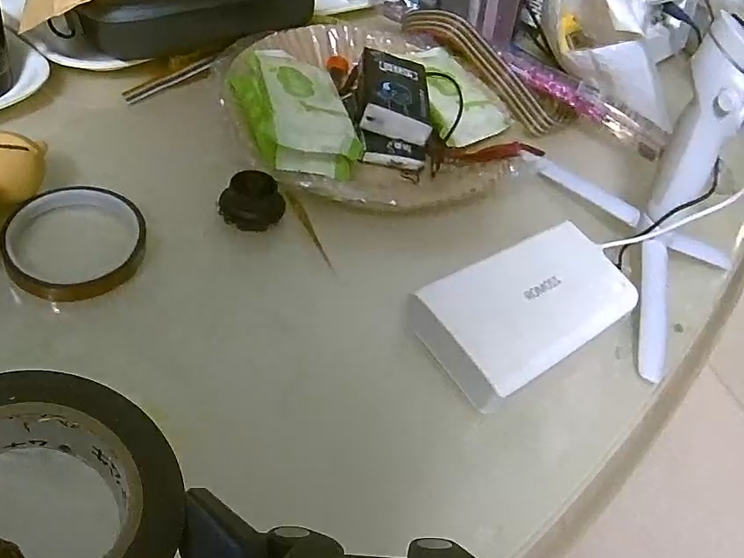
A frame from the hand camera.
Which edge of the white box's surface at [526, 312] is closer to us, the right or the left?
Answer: The left edge.
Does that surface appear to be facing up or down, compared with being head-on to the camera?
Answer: Up.
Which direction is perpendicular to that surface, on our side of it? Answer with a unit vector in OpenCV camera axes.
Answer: (0.24, -0.68, -0.69)
